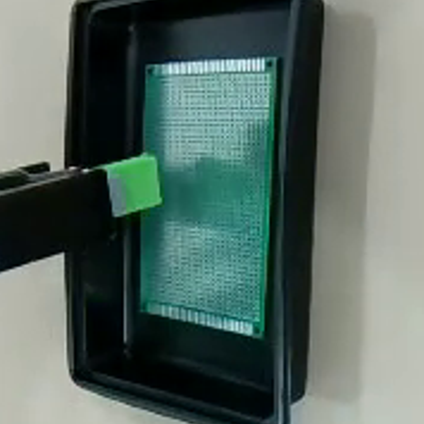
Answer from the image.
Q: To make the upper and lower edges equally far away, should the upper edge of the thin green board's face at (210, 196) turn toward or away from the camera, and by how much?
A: Turn it away from the camera by 3°
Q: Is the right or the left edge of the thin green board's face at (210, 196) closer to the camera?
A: Right
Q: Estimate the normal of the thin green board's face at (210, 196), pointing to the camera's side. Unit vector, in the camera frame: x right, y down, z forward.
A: [-0.71, 0.05, -0.71]
